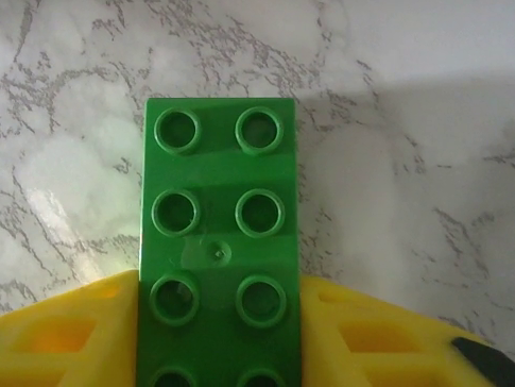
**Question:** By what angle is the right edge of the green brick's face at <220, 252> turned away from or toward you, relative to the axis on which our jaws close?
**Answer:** toward by 2°

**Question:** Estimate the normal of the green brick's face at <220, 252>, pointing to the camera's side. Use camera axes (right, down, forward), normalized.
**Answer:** x=0.06, y=-0.03, z=-1.00

